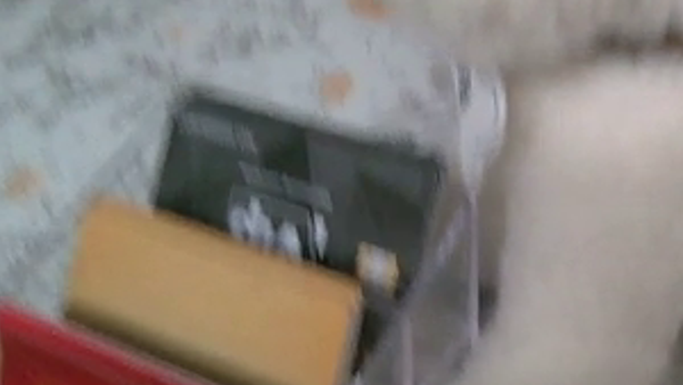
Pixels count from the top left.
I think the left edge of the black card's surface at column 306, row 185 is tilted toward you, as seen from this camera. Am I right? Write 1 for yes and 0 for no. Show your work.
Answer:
Normal (right, down, forward): (-0.55, -0.16, -0.82)
Result: 0
